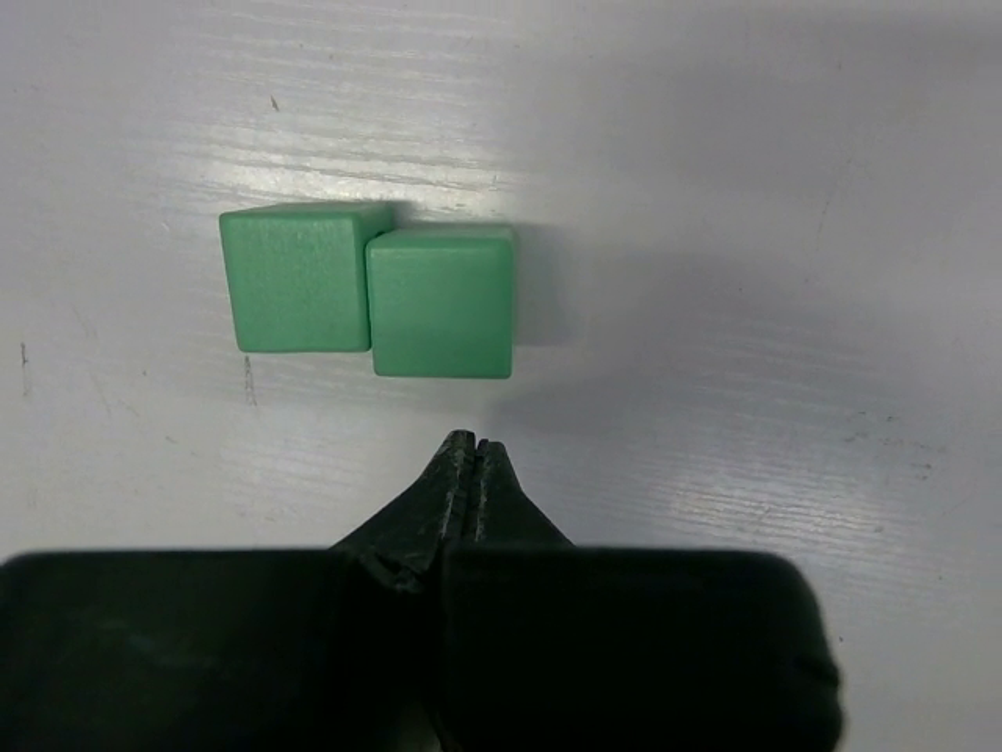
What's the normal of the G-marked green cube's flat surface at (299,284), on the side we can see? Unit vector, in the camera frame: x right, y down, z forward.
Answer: x=-0.05, y=0.31, z=-0.95
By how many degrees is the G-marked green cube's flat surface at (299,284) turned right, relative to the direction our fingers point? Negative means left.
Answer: -3
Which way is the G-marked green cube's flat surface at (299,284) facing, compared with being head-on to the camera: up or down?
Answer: down
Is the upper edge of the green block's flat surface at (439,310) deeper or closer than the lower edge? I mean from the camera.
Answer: closer
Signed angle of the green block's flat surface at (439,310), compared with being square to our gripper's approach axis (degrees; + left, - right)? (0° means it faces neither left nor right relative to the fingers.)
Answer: 4
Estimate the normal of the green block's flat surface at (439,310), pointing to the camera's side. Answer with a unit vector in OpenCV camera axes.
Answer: x=-0.07, y=0.32, z=-0.94
